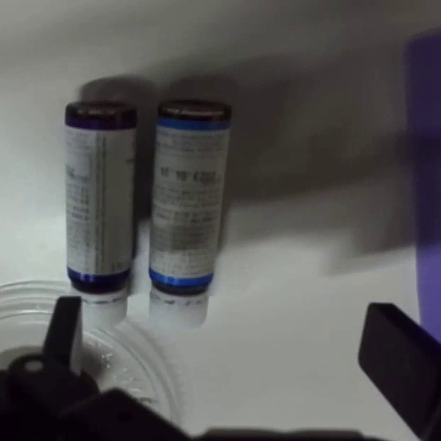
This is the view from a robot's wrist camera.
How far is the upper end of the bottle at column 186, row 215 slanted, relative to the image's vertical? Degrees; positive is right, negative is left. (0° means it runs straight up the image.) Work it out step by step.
Ends: upper column 195, row 100; lower column 176, row 326
Result: 5
